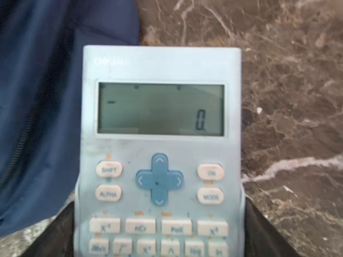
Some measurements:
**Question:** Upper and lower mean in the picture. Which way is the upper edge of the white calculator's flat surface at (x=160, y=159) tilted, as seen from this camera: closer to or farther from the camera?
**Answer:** Closer

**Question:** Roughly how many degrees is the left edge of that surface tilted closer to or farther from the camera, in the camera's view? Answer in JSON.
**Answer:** {"direction": "none", "degrees": 0}

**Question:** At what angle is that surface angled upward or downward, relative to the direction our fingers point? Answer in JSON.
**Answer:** {"direction": "up", "degrees": 32}

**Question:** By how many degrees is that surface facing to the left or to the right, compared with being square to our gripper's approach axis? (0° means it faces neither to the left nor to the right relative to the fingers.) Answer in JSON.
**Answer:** {"direction": "left", "degrees": 3}

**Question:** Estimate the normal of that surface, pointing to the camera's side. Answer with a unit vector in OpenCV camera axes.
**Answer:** x=0.06, y=0.08, z=-1.00

